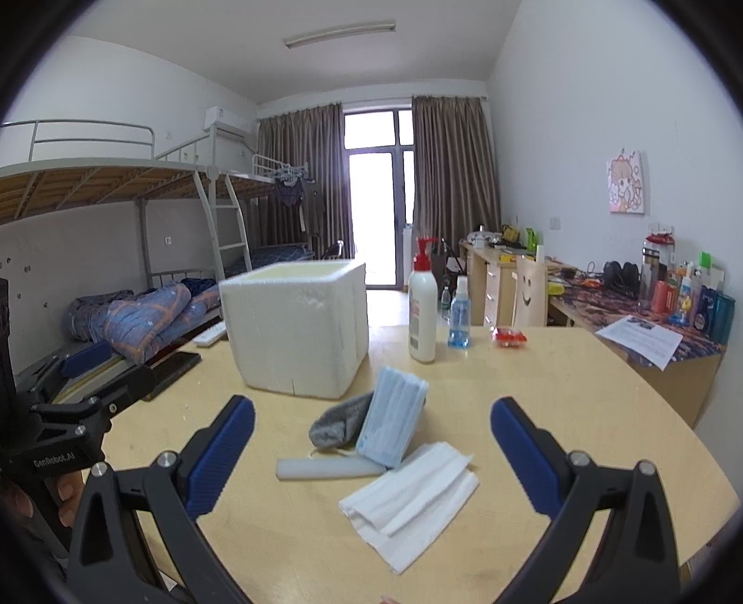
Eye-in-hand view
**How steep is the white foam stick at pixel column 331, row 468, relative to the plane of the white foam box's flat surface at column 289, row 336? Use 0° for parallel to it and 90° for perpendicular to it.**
15°

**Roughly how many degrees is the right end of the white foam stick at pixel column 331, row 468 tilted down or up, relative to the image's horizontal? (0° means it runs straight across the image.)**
up by 2°

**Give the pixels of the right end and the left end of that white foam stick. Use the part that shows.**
column 386, row 465 and column 275, row 468

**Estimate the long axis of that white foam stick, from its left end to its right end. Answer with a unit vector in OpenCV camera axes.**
(1.00, -0.07, 0.06)

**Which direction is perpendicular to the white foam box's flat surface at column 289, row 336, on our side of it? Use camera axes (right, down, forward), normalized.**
(-0.19, 0.27, -0.94)

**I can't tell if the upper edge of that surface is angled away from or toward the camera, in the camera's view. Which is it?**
toward the camera

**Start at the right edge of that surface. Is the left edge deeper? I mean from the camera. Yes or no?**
yes

